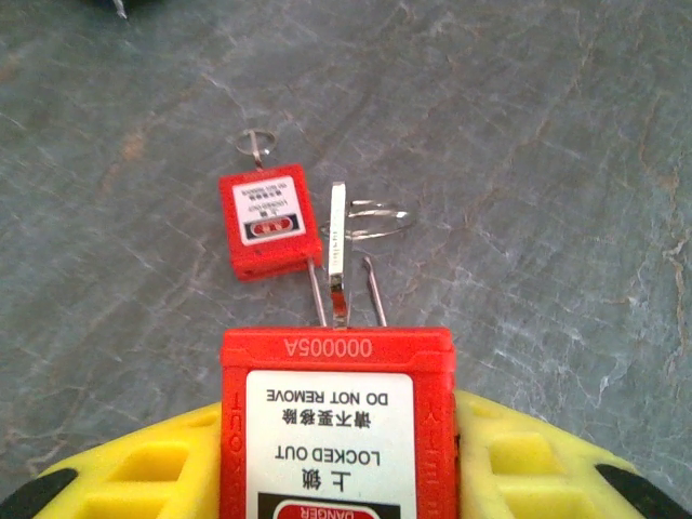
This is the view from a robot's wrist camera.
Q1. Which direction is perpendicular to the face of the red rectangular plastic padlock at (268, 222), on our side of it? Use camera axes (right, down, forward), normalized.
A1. x=0.06, y=-0.41, z=-0.91

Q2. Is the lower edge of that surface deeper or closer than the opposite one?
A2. closer

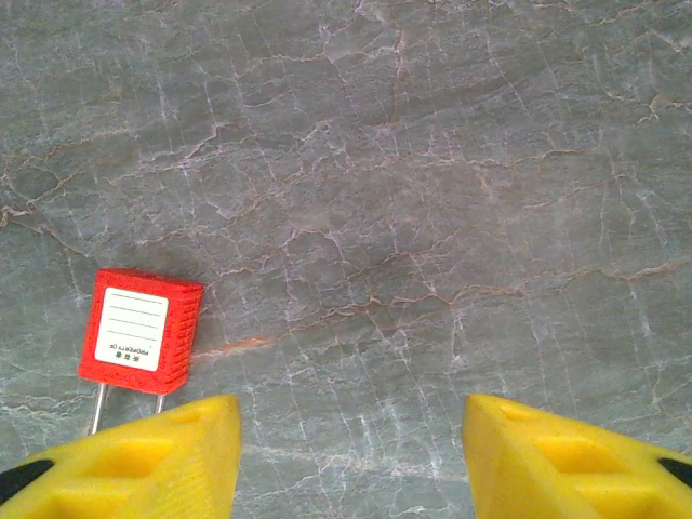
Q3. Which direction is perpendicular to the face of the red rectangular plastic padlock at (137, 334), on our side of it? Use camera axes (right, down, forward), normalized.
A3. x=-0.07, y=0.00, z=-1.00

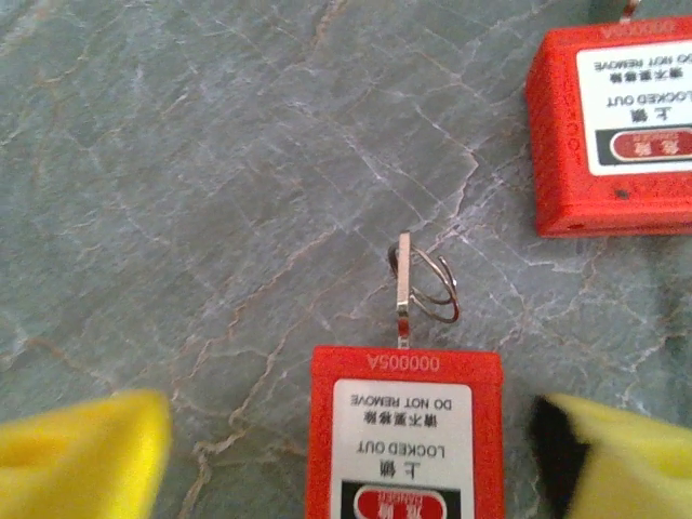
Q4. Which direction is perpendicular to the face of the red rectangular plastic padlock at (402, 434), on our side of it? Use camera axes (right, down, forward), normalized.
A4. x=-0.15, y=-0.20, z=-0.97

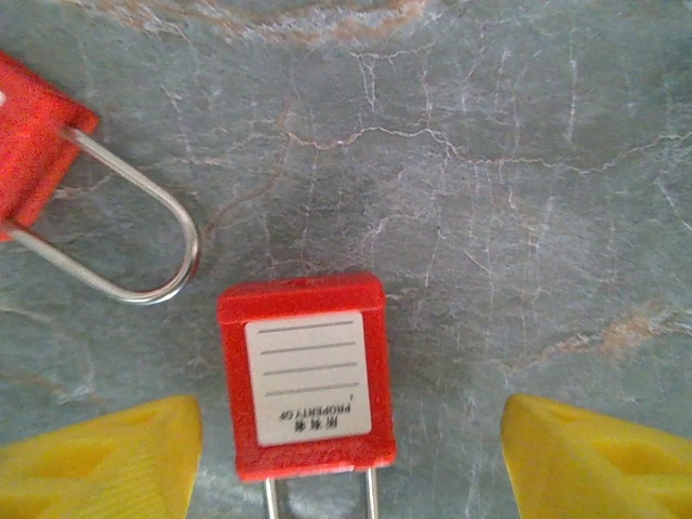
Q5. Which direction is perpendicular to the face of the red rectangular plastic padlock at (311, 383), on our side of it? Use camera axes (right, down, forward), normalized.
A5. x=0.06, y=0.09, z=-0.99

